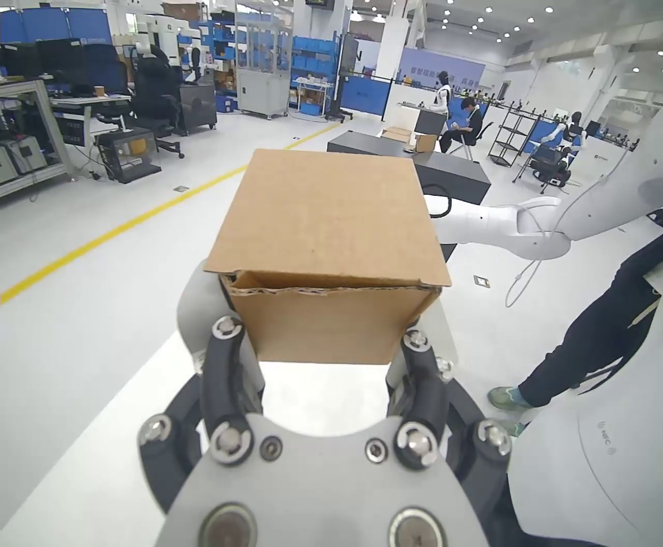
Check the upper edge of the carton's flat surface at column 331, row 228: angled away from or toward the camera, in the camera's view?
away
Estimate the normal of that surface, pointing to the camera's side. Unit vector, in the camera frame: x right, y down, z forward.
(0.06, -0.58, -0.81)
